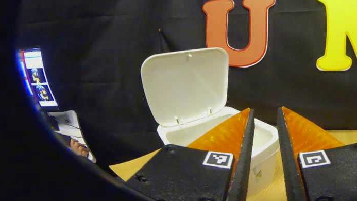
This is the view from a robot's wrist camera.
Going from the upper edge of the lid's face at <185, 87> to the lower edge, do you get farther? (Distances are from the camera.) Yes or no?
Yes.

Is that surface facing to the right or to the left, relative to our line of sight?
Right.

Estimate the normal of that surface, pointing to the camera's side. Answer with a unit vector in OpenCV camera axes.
x=0.39, y=0.43, z=-0.81

